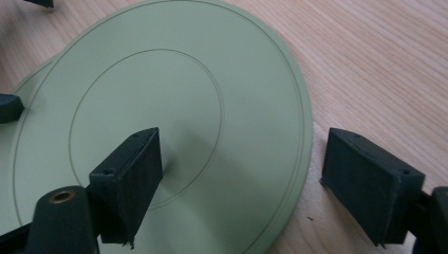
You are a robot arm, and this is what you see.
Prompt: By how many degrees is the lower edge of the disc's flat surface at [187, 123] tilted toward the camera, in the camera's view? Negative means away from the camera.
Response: 17

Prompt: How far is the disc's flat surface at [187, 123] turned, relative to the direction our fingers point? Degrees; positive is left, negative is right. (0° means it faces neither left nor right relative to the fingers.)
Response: 12

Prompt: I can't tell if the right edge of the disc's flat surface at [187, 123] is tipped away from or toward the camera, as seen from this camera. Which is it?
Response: toward

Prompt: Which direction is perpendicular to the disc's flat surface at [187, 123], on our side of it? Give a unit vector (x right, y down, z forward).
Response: x=-0.16, y=-0.27, z=-0.95

